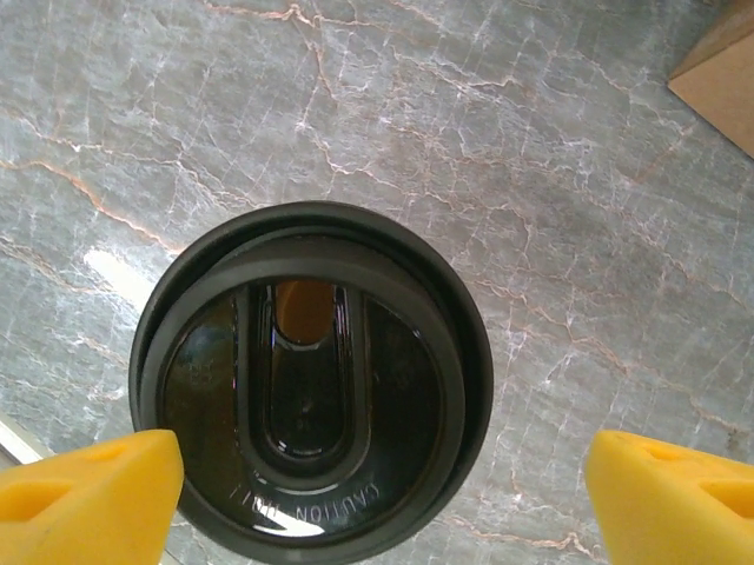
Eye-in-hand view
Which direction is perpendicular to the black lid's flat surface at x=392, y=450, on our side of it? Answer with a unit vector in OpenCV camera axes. (-0.03, 0.05, -1.00)
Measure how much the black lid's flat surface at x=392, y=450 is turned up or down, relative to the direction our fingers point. 23 deg up
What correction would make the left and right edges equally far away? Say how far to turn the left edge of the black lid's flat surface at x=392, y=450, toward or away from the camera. 0 deg
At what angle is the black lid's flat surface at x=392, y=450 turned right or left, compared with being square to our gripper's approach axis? 1 deg left
